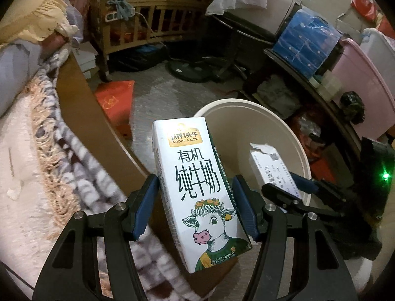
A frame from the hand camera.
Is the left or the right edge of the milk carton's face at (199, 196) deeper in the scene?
the right edge
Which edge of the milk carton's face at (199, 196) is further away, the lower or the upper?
the upper edge
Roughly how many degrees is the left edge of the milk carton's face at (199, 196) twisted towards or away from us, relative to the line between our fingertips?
towards us by 9°
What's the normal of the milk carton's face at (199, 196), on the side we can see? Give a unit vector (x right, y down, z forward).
x=0.18, y=-0.45, z=-0.88
